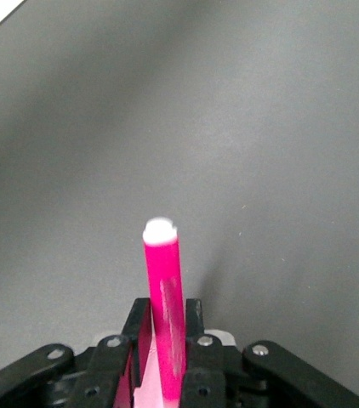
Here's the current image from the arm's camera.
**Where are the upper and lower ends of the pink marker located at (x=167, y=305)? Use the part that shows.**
(x=160, y=217) and (x=175, y=406)

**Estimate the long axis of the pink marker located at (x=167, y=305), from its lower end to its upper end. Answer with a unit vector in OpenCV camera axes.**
(-0.06, -0.96, -0.28)

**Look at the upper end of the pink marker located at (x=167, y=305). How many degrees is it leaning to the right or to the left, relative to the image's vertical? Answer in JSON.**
{"direction": "left", "degrees": 5}

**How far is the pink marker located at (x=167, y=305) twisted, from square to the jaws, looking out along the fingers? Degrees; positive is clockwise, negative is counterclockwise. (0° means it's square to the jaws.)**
-2

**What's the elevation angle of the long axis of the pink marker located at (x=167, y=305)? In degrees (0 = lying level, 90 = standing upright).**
40 degrees

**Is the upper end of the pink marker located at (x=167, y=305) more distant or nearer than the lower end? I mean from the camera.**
Nearer

